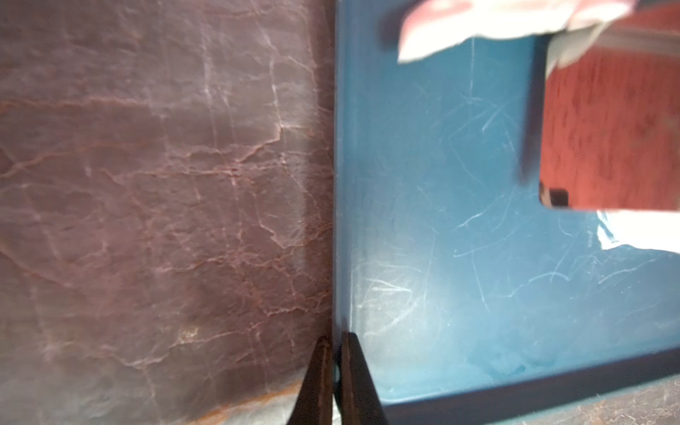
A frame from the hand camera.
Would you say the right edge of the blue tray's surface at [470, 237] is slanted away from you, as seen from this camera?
yes

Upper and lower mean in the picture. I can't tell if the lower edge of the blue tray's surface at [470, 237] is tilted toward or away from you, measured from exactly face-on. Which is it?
away

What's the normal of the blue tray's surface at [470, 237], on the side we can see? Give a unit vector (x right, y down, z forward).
x=0.20, y=0.15, z=-0.97

